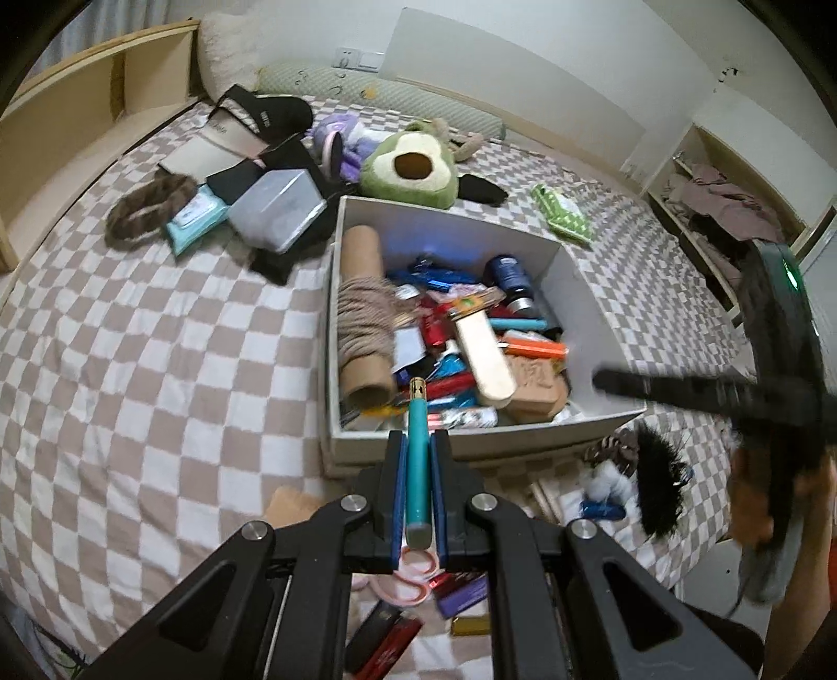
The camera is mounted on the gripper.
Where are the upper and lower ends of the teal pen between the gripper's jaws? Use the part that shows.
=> column 418, row 377 and column 417, row 549
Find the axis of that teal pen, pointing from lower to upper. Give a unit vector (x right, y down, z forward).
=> (0.00, -0.38, 0.92)
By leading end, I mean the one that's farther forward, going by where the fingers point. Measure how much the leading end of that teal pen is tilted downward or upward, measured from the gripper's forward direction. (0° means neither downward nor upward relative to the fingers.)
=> Up by 10 deg
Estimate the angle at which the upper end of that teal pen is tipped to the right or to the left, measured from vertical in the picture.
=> Right by 1 deg
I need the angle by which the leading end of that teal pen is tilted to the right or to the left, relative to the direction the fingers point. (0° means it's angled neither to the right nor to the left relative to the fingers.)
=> Right by 1 deg
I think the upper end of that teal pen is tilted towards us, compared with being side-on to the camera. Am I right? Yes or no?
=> No
